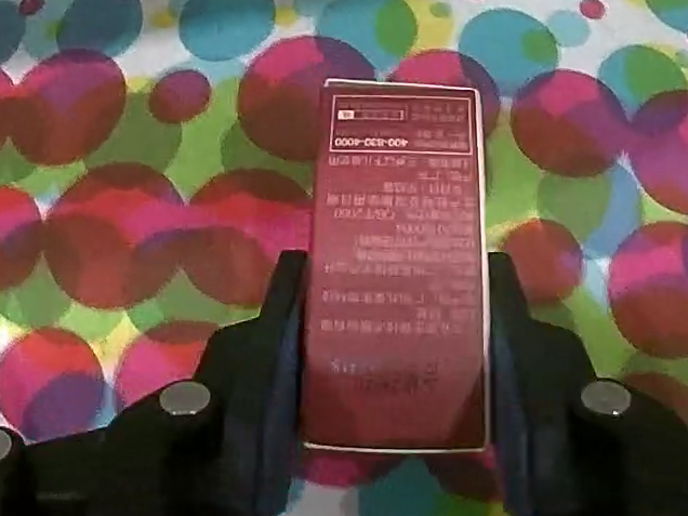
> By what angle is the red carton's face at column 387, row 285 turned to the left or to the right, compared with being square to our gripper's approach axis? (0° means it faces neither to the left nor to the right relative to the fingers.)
1° to the right
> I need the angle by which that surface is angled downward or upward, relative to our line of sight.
12° upward
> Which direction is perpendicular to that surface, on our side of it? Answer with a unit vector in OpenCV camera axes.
x=-0.05, y=-0.25, z=-0.97
